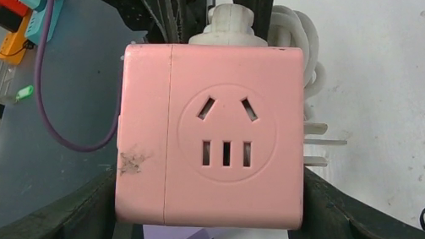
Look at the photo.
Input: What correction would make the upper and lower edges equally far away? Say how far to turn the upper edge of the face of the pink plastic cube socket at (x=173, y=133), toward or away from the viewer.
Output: turn it toward the viewer by 7°
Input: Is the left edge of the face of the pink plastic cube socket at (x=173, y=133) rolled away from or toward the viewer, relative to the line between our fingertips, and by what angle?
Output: away by 1°
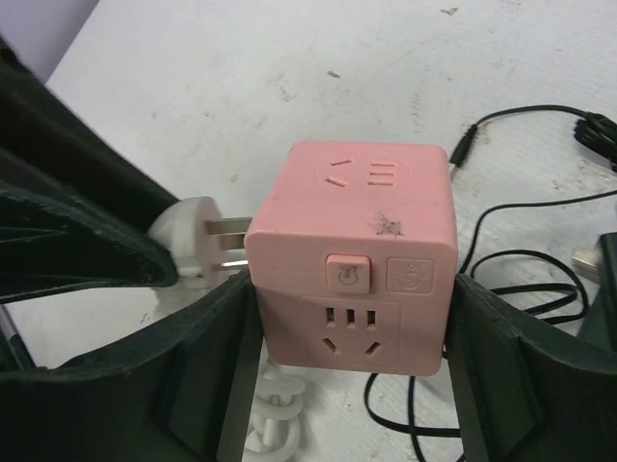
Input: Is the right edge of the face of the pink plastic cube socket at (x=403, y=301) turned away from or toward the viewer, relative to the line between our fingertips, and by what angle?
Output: toward by 7°
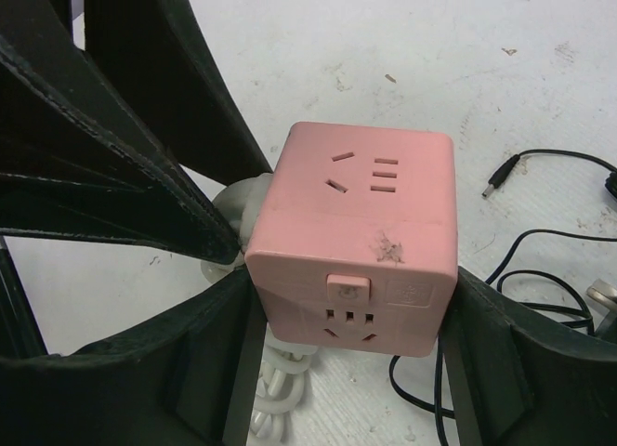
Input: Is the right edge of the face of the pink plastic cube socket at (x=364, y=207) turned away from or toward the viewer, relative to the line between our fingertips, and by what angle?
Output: 0°
